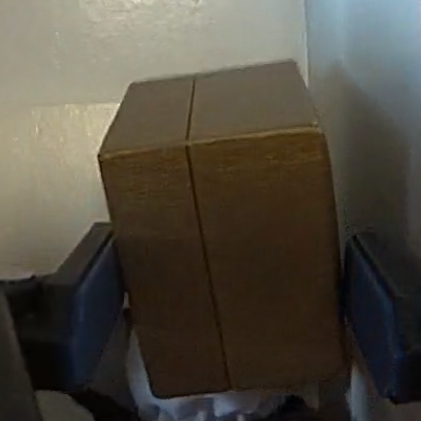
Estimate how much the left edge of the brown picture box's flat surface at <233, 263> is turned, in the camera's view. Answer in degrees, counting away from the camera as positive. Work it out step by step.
Normal (right, down, forward): x=-0.05, y=0.28, z=-0.96
Result: 1
